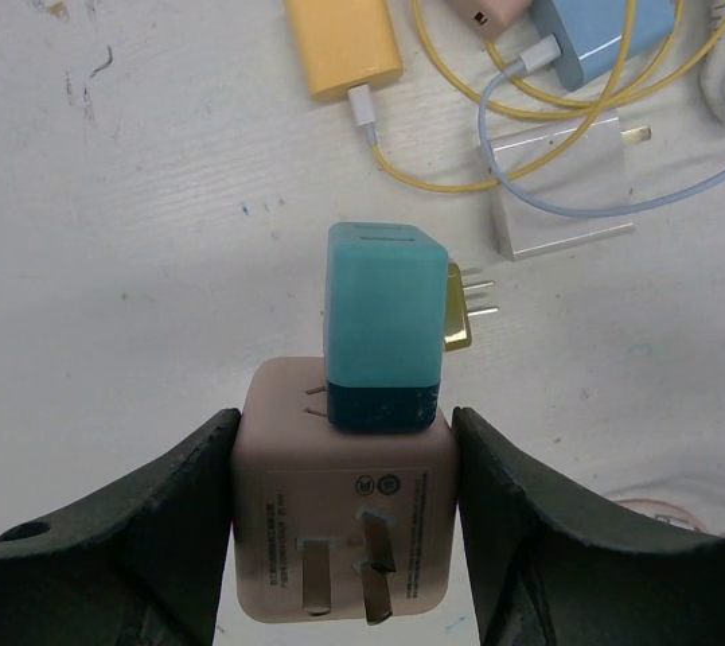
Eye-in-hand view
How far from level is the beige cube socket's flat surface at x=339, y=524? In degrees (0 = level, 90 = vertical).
7°

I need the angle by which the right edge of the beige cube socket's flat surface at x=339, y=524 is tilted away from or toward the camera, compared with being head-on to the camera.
away by 3°

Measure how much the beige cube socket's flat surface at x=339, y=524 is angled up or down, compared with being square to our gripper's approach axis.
up by 32°

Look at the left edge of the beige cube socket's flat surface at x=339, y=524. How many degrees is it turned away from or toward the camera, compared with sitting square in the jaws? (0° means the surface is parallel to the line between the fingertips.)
toward by 6°

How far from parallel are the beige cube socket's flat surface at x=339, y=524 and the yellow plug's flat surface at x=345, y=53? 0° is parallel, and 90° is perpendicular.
8°

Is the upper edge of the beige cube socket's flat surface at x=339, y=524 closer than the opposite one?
yes

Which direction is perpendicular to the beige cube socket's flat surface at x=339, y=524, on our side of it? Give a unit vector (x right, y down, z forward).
x=0.08, y=0.27, z=-0.96

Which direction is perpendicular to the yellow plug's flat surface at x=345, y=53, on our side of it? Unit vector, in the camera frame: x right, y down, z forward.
x=-0.05, y=0.24, z=-0.97

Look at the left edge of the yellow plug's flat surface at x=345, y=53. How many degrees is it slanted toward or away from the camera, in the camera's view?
away by 5°

